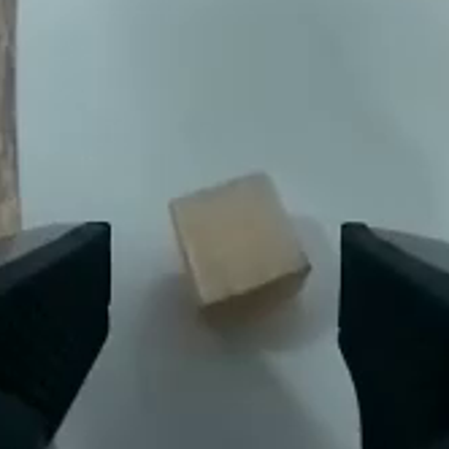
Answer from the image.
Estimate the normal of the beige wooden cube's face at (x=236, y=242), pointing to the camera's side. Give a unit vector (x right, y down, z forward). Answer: (0.00, -0.39, -0.92)
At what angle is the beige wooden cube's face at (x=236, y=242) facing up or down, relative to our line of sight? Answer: 21 deg up
